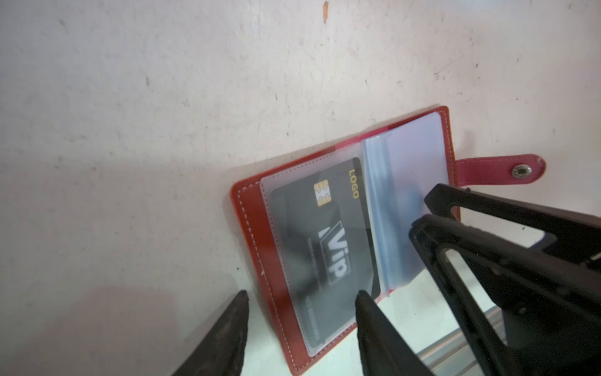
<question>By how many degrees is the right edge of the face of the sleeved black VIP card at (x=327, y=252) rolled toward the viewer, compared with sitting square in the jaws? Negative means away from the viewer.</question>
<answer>-28</answer>
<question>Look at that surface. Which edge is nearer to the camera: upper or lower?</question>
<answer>The upper edge</answer>
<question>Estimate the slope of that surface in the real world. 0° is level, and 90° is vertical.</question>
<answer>1°</answer>
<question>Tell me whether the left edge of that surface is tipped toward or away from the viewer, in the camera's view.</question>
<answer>Toward the viewer</answer>
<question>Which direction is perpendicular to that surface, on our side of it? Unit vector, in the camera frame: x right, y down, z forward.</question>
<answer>x=0.46, y=0.12, z=-0.88</answer>
